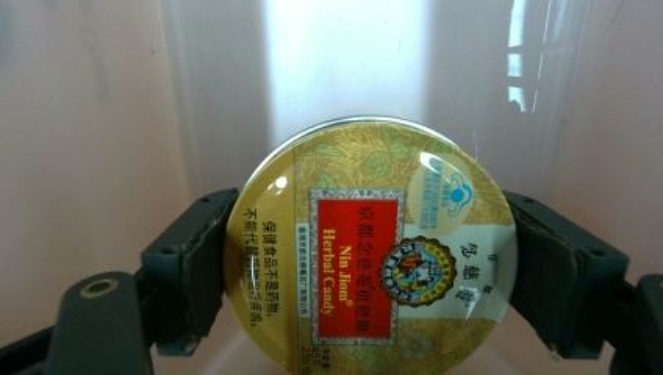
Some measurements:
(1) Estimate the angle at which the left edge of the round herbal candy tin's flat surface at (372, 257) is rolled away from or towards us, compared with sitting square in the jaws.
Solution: 0°
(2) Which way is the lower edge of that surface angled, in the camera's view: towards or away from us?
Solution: away from us
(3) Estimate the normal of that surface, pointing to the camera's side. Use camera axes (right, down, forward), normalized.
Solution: (0.01, 0.17, -0.98)
